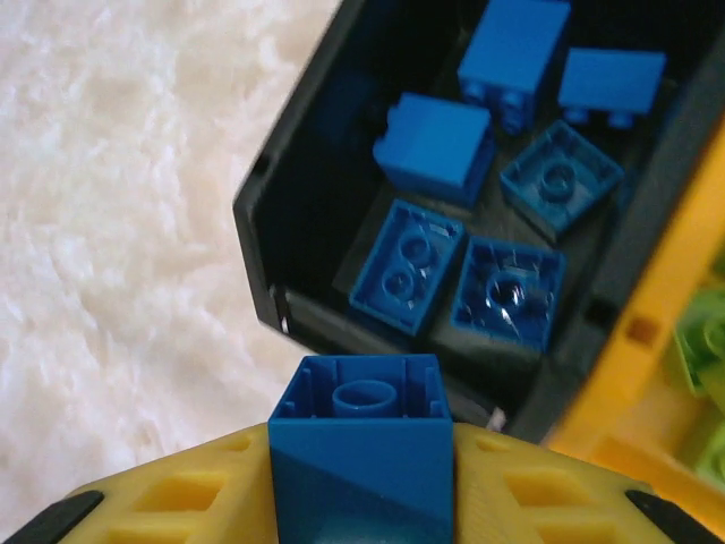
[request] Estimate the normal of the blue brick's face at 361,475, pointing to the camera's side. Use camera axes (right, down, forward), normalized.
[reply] [-0.07, 0.12, -0.99]
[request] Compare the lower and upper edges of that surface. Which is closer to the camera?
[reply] upper
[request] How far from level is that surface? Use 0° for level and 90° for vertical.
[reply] 24°
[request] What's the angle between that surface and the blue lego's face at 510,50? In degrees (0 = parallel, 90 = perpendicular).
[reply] 22°
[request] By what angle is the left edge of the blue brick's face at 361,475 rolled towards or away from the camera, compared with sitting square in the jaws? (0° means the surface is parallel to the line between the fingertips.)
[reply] 4° away
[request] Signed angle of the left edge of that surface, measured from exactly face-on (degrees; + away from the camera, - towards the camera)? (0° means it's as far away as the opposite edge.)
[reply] 5
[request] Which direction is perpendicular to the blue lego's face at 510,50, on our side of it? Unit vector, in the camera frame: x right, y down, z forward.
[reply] [-0.30, -0.19, -0.94]
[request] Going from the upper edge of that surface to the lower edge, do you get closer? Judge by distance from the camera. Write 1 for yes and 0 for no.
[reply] 1
